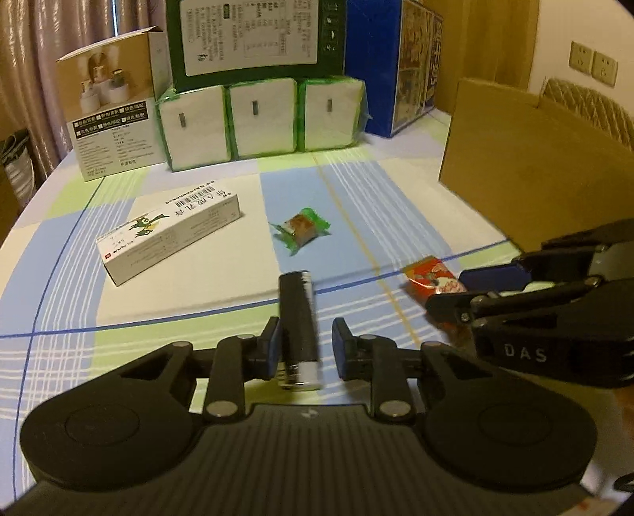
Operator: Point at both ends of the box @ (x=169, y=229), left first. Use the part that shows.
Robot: (x=104, y=266) and (x=236, y=195)
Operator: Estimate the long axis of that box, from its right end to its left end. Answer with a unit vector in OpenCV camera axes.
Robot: [-0.69, 0.49, -0.53]
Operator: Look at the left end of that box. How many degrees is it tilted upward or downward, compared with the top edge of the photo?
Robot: 28 degrees downward
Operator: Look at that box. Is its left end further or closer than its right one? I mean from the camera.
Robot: closer
